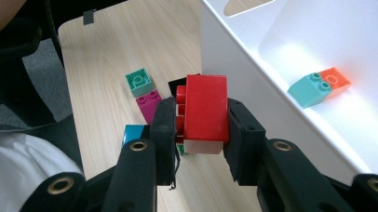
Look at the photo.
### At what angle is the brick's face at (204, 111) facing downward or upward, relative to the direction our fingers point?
44 degrees up.

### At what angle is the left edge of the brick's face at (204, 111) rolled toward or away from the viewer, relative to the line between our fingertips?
2 degrees away.

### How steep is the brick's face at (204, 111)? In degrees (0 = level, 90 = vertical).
7 degrees.

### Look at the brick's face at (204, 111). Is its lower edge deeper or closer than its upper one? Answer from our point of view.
Closer.

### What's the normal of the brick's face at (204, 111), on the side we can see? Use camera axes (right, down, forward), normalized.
[0.01, -0.42, -0.91]

